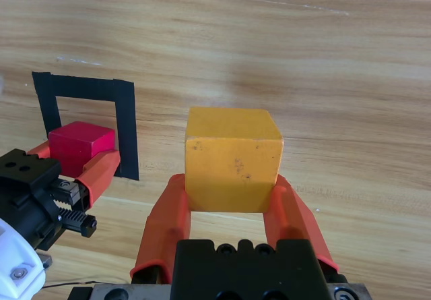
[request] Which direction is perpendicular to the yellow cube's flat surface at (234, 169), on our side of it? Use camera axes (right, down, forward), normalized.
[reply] [0.02, 0.45, -0.89]
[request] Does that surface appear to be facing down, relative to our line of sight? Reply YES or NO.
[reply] YES
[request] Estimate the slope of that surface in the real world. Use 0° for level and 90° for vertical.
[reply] 11 deg
